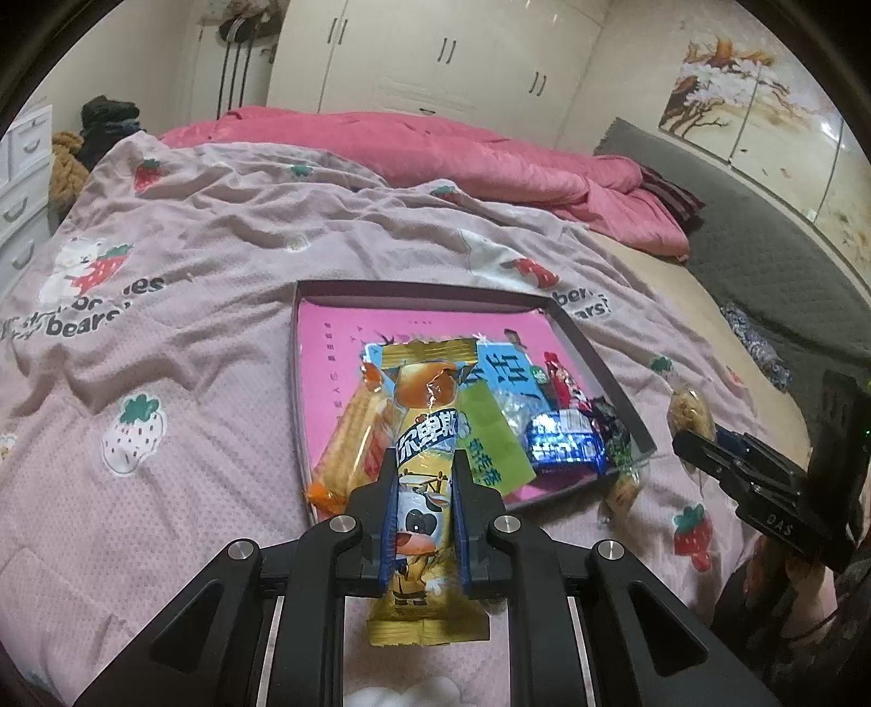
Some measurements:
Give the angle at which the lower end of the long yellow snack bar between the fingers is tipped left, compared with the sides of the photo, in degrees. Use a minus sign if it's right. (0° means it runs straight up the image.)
0

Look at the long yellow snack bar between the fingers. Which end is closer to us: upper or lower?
the lower end

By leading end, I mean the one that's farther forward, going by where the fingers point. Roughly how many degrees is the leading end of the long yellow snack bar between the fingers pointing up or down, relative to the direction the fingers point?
39 deg up

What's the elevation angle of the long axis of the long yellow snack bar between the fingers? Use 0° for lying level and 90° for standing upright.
5 deg

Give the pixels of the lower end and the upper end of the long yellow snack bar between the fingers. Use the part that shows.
<423, 647> and <425, 338>

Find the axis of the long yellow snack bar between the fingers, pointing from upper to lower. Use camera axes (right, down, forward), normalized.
x=0.01, y=0.78, z=-0.62

